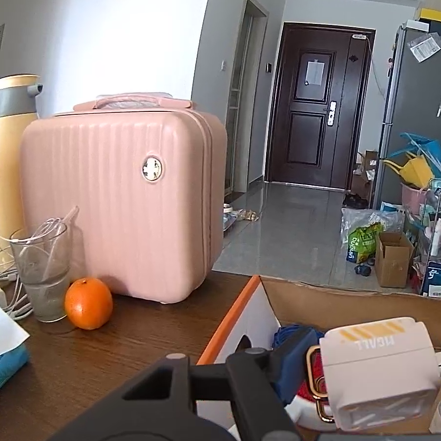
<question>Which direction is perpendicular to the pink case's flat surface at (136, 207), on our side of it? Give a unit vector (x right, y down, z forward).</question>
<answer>(-0.30, 0.30, -0.91)</answer>
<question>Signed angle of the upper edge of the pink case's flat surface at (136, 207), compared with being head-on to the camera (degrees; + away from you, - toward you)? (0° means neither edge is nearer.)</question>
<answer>-18</answer>
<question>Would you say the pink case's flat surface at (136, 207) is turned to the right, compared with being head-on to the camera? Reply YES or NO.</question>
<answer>NO</answer>
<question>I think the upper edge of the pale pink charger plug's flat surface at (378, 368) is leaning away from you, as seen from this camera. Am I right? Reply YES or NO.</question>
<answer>YES</answer>
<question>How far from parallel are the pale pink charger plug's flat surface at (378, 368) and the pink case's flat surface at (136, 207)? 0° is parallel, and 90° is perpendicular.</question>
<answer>59 degrees</answer>
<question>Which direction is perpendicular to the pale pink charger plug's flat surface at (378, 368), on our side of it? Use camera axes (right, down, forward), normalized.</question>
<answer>(-0.28, -0.66, -0.70)</answer>
